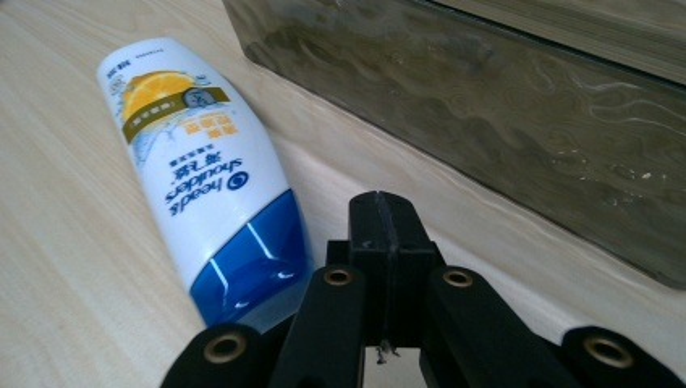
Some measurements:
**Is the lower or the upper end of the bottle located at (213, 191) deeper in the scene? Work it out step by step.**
Ends: upper (143, 41); lower (276, 323)
Axis, lower to upper (right, down, forward): (-0.51, -0.74, 0.43)
Result: The upper end

